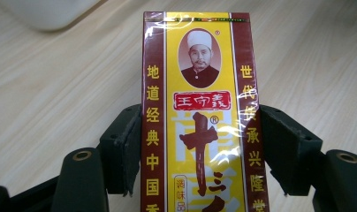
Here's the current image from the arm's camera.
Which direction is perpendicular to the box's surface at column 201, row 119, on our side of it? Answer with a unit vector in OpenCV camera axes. x=0.02, y=-0.22, z=-0.97
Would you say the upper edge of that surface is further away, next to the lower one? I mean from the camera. Yes.
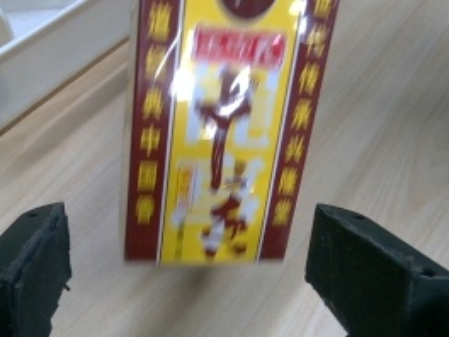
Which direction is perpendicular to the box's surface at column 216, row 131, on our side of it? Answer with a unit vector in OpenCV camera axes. x=0.26, y=0.18, z=-0.95
